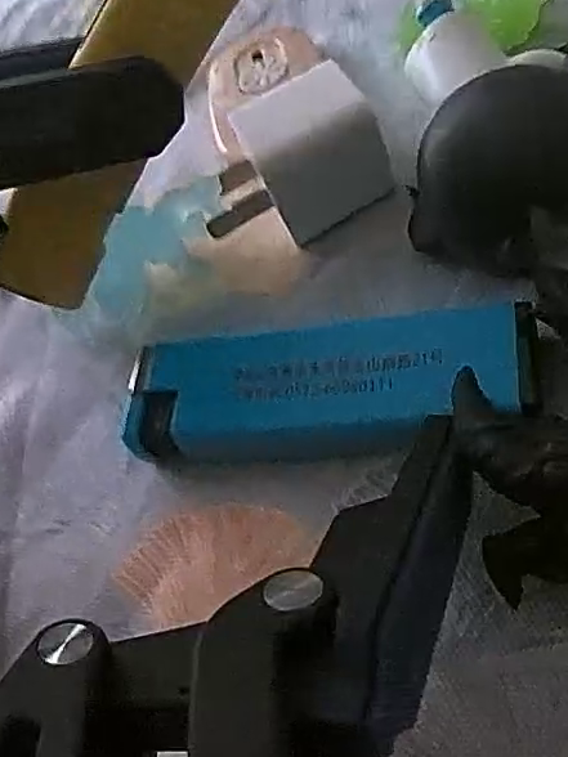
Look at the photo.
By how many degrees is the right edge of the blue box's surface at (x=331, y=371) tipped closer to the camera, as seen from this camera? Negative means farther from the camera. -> 23
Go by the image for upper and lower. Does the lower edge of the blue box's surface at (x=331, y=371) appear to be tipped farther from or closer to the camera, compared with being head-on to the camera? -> Closer
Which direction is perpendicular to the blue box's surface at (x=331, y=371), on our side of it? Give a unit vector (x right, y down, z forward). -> x=-0.39, y=-0.48, z=-0.79
